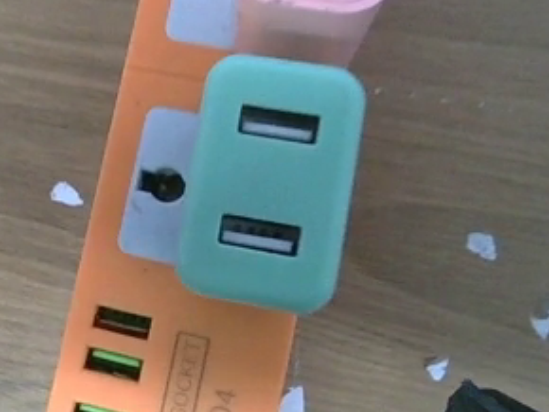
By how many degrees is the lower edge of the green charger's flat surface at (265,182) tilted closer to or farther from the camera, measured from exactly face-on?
closer by 8°
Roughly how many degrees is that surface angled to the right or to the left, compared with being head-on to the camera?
right by 3°
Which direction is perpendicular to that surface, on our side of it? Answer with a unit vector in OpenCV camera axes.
(0.06, -0.10, -0.99)
